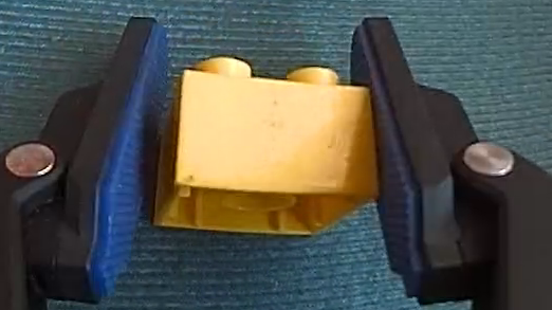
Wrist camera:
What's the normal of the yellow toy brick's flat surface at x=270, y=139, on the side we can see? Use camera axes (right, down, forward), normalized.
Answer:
[0.21, -0.10, -0.97]
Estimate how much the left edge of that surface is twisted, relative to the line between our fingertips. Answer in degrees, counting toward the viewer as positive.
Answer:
10
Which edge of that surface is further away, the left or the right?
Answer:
the right edge
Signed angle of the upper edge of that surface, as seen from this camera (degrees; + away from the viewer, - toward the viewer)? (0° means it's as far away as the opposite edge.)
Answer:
7
